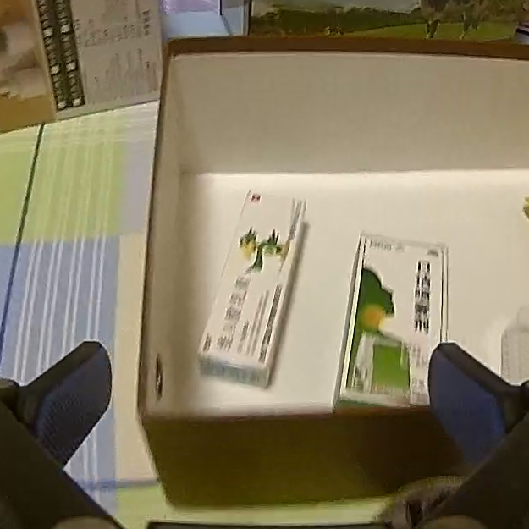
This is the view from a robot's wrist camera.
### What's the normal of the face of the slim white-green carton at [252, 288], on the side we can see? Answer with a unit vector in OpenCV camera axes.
x=0.06, y=-0.60, z=-0.80

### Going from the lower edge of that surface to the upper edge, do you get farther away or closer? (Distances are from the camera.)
farther away

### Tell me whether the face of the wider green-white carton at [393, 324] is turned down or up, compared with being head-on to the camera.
up

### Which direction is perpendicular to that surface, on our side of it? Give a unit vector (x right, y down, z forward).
x=0.02, y=-0.61, z=-0.79

